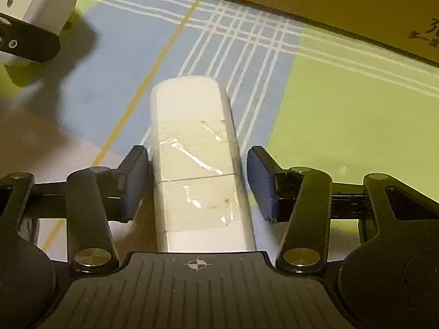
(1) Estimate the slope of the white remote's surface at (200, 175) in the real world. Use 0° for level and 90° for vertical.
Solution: 2°
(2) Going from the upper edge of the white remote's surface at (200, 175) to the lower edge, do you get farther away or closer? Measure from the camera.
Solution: closer
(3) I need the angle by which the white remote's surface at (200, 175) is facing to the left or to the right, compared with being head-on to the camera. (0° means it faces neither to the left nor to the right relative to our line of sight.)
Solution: 0°
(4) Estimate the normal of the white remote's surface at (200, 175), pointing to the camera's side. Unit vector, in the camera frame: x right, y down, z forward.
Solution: (0.05, -0.43, -0.90)
